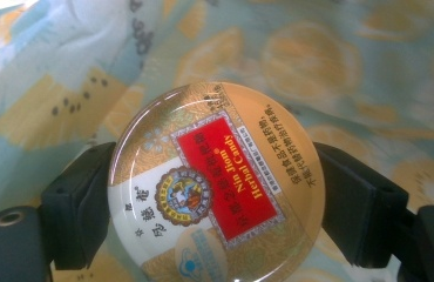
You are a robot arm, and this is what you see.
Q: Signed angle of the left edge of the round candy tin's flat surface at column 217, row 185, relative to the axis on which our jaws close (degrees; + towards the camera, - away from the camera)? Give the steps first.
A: Normal (right, down, forward): x=0.12, y=-0.19, z=-0.97
Line between the fingertips: x=0.99, y=0.00, z=0.12
Result: 0
